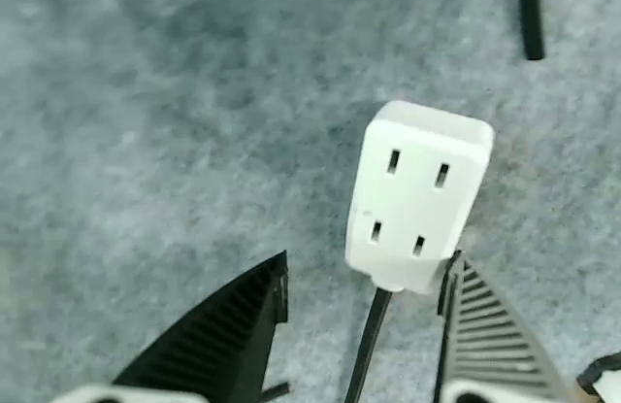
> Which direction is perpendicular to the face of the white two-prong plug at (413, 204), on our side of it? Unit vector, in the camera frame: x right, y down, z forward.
[-0.28, 0.55, -0.79]
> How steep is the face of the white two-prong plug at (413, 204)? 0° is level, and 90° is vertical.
21°
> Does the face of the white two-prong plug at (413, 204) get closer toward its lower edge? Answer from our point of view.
no
